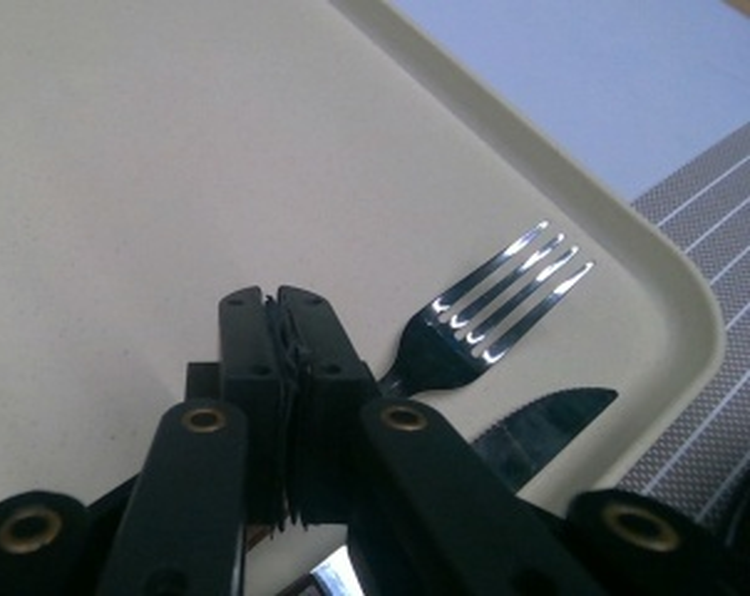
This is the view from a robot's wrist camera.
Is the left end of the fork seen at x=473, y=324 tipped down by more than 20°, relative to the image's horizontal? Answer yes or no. yes
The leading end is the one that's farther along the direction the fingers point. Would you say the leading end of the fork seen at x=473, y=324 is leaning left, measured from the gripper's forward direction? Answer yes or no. no
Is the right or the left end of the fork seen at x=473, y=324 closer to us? left
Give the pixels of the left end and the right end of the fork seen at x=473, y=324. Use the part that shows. x=384, y=396 and x=572, y=242
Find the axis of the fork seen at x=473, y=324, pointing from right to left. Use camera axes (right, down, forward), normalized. (-0.65, 0.47, -0.60)
